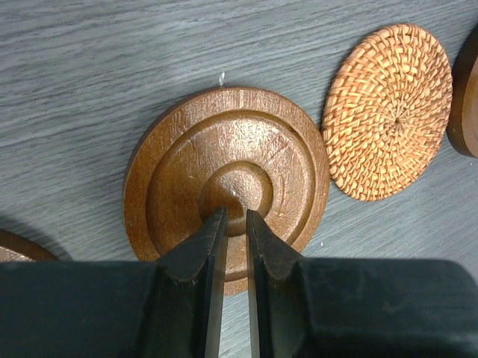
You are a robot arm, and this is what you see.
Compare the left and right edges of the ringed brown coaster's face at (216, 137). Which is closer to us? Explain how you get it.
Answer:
Normal (right, down, forward): x=0.38, y=0.32, z=-0.87
Result: left
